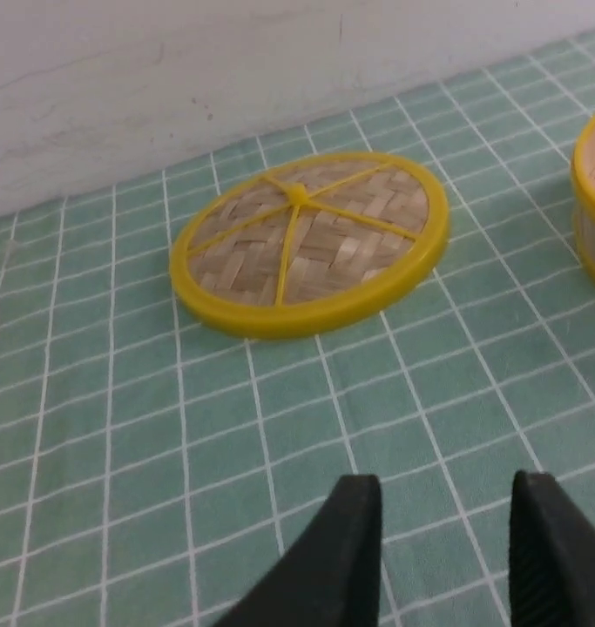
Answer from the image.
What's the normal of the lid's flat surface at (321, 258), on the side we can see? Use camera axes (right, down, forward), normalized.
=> (-0.24, -0.67, -0.71)
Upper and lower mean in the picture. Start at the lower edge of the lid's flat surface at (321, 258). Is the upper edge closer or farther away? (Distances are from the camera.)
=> Farther away.
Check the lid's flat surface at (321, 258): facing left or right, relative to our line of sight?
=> Left.
